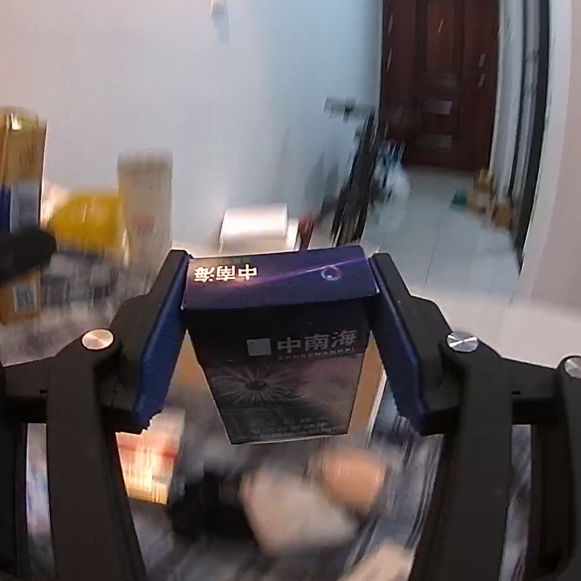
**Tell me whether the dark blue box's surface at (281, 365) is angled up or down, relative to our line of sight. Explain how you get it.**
Normal (right, down, forward): [0.09, 0.68, -0.73]
Result: Down.

